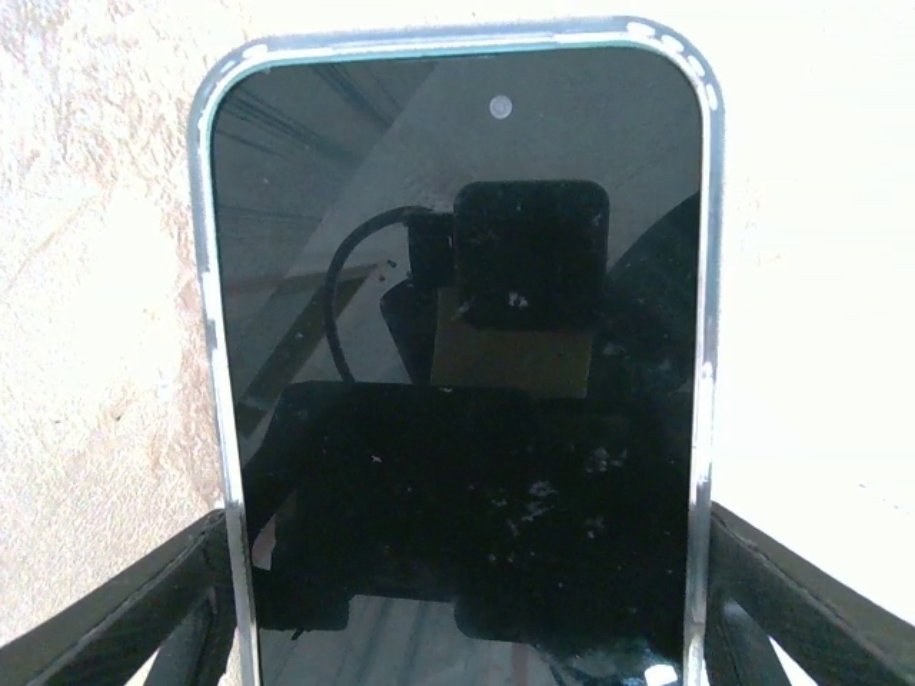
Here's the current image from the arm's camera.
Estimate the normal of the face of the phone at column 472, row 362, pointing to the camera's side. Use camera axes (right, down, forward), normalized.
[-0.07, 0.15, -0.99]

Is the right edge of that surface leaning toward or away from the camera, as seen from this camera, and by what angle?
3 degrees toward

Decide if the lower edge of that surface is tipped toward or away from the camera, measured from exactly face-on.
away

